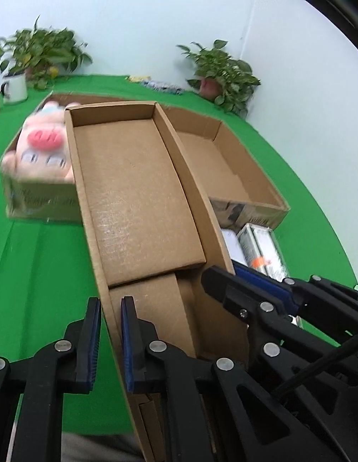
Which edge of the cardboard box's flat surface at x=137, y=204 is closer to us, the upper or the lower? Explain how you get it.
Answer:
Normal (right, down, forward): x=0.35, y=-0.33, z=-0.88
Result: The lower edge.
